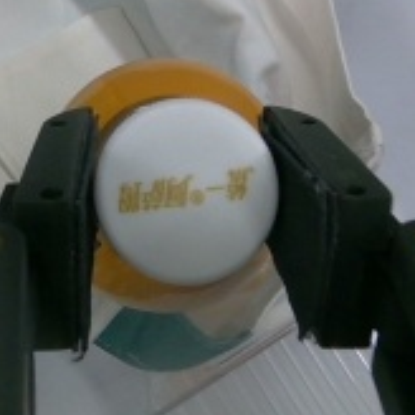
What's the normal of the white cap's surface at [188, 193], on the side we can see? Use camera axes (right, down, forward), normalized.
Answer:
(0.21, 0.09, -0.97)
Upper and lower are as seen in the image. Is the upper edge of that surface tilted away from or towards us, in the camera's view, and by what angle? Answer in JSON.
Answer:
{"direction": "towards", "degrees": 4}
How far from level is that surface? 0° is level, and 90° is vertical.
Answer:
8 degrees.
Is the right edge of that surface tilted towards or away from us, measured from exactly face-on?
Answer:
Away.
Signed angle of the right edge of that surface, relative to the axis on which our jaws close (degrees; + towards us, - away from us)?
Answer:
-3
